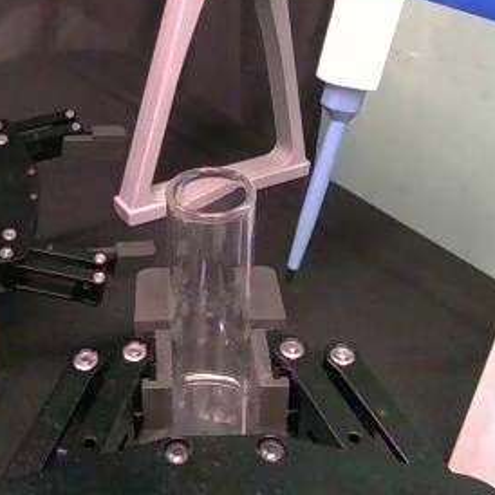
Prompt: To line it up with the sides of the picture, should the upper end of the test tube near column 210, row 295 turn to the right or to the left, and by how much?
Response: turn it to the right by 1 degree

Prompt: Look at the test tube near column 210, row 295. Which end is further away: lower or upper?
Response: the lower end

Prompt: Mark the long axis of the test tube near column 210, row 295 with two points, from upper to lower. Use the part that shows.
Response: column 208, row 168 and column 212, row 435

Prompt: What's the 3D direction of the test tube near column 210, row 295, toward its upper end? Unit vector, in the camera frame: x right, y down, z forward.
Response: (0.01, -0.89, -0.46)

